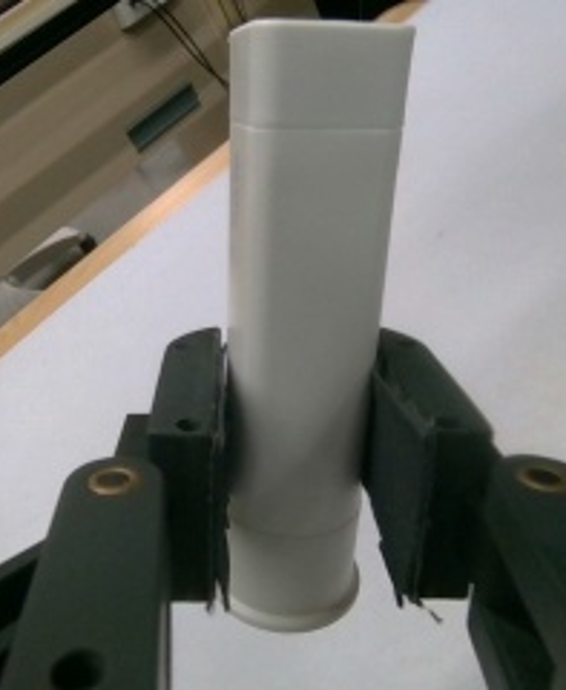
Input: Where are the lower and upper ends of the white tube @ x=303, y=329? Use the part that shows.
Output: x=285, y=630 and x=320, y=20
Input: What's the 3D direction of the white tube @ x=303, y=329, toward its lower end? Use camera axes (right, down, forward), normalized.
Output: [-0.04, 0.95, 0.30]
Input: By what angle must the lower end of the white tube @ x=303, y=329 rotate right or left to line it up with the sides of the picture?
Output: turn it right by 3 degrees
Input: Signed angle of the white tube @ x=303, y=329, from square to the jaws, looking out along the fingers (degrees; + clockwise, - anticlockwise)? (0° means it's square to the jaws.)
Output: 1
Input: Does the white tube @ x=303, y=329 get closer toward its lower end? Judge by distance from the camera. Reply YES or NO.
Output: NO
